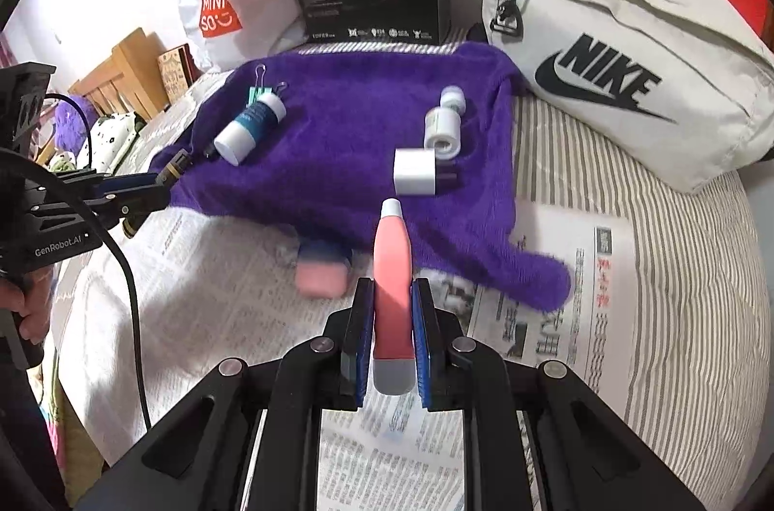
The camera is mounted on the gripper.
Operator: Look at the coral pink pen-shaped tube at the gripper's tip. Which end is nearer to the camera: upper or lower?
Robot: lower
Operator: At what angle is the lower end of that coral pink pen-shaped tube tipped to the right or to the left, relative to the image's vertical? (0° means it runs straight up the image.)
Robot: right by 1°
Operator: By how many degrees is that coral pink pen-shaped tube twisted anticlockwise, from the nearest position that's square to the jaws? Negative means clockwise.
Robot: 1
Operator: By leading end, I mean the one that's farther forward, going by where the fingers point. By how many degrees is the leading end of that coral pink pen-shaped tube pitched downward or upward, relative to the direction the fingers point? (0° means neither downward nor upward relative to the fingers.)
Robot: up by 46°
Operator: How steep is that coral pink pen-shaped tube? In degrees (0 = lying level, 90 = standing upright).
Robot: 6°
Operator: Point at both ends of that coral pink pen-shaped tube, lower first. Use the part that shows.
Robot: column 395, row 395 and column 391, row 199
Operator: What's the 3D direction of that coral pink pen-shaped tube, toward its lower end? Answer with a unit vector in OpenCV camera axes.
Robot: [0.01, 0.94, -0.35]
